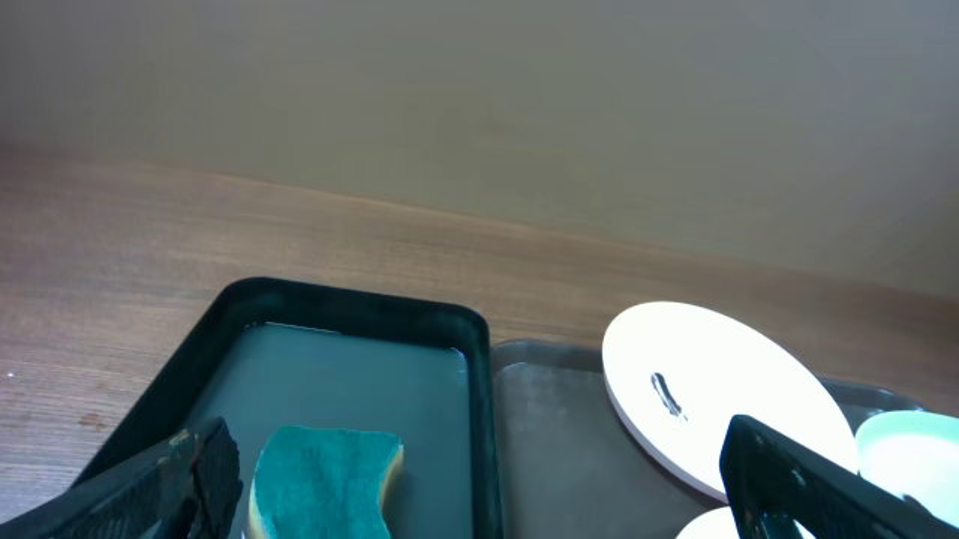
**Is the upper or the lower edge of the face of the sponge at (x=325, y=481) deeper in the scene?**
Upper

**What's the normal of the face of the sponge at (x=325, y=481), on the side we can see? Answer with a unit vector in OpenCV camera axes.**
x=0.21, y=-0.84, z=-0.50

